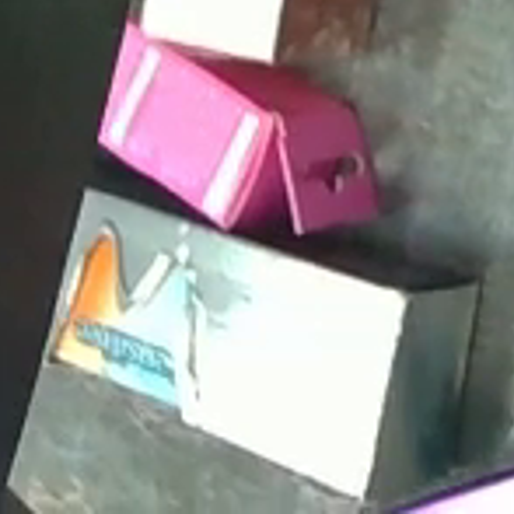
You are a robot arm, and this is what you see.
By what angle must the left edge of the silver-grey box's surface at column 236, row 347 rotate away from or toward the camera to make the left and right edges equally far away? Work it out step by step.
Normal (right, down, forward): [-0.60, 0.08, -0.80]
Result: Turn it toward the camera by 38 degrees.
